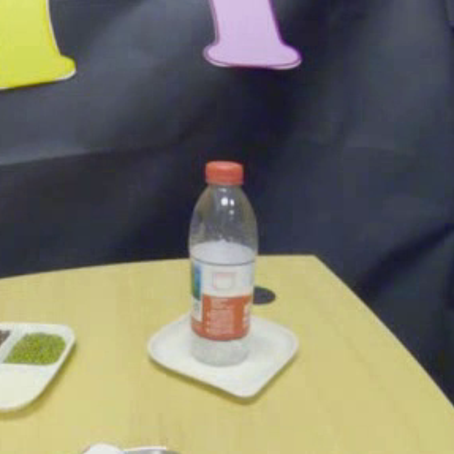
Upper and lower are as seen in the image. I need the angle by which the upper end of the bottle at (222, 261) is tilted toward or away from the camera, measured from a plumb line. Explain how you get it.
Ends: upper (223, 161); lower (218, 363)
Axis, lower to upper (right, down, forward): (0.04, -0.99, -0.16)
Up: (0.00, -0.96, -0.27)
Result: away by 7°
